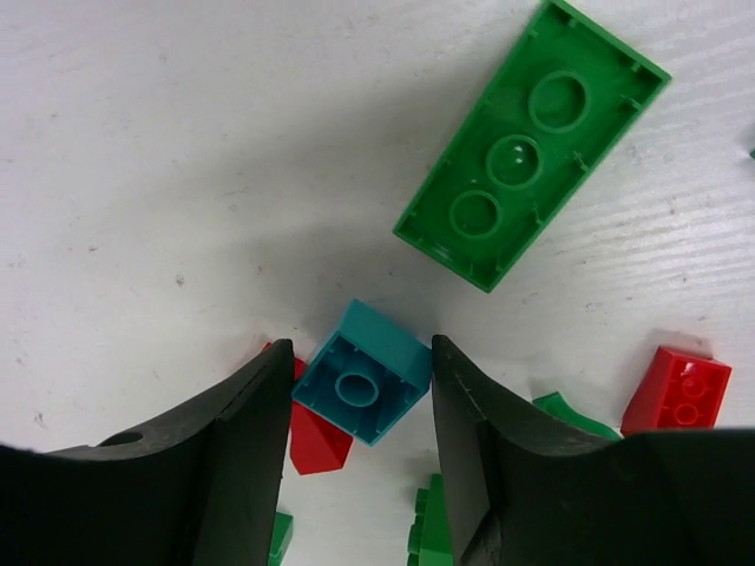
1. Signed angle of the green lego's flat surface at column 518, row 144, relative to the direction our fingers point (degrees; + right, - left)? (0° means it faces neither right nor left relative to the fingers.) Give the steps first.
Normal (right, down, forward): (-0.24, 0.43, -0.87)
Fingers: (0.00, -0.76, 0.65)
Result: -15
